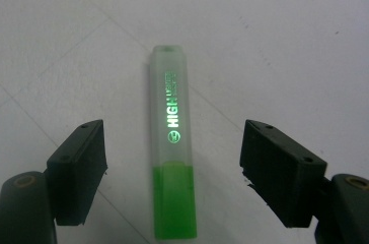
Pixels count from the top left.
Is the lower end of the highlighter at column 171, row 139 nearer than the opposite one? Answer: Yes
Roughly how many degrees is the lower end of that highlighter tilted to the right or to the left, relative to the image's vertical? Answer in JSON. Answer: {"direction": "right", "degrees": 2}
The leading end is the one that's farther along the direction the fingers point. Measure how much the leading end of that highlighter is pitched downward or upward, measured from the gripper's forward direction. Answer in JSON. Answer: {"direction": "up", "degrees": 58}
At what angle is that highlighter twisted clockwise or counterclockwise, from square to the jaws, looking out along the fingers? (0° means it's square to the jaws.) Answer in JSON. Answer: {"direction": "CCW", "degrees": 2}
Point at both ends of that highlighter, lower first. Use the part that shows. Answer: column 176, row 239 and column 167, row 45
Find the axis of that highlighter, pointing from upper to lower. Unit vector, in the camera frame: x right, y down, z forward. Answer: [0.06, 0.97, -0.24]
